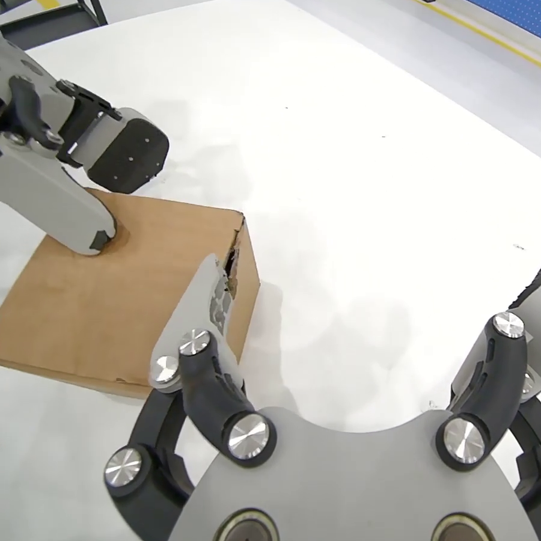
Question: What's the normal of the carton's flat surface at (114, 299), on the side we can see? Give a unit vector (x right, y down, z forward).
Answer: x=-0.13, y=-0.31, z=-0.94

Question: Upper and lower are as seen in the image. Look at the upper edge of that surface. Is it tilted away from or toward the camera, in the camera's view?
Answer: Away from the camera

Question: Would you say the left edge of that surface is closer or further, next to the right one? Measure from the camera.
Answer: Further

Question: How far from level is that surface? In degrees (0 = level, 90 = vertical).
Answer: 9°

